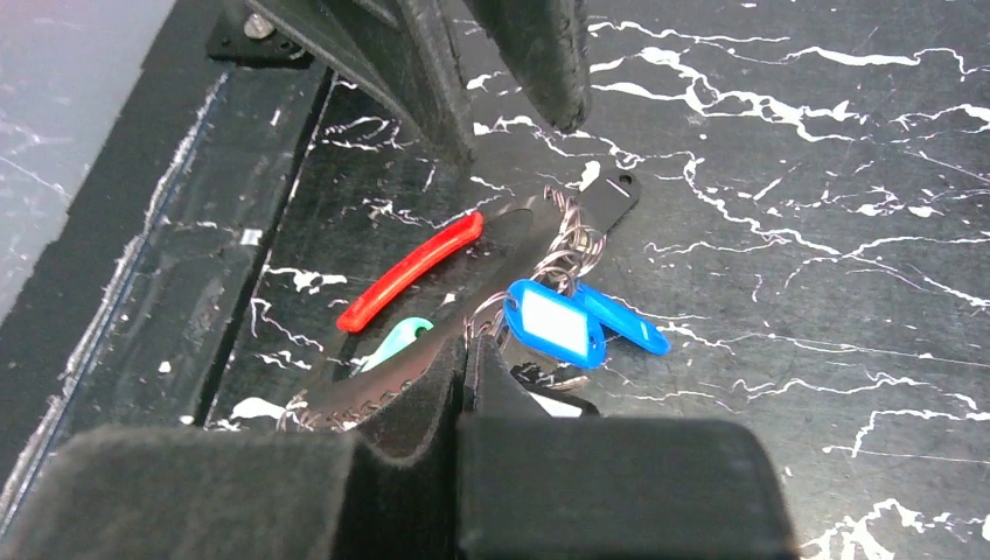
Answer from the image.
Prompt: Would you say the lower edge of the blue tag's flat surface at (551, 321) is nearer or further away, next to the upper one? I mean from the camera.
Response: Nearer.

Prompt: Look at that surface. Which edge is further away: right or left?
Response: Right.

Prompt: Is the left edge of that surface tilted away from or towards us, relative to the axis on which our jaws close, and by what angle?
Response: Towards by 33 degrees.

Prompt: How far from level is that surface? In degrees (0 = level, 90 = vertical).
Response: 40 degrees.

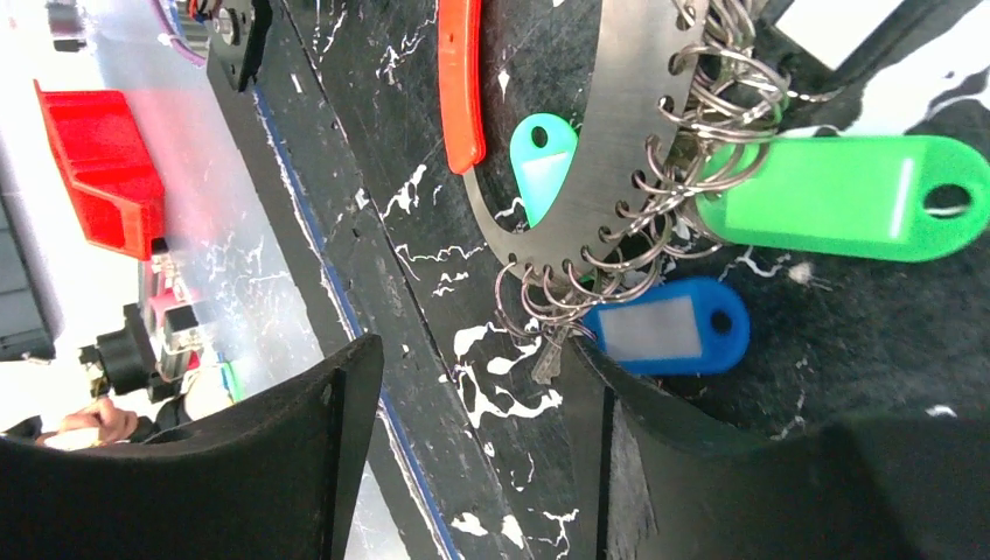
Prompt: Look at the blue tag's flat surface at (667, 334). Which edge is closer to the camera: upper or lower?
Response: Upper.

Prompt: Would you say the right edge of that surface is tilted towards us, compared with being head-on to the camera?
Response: Yes.

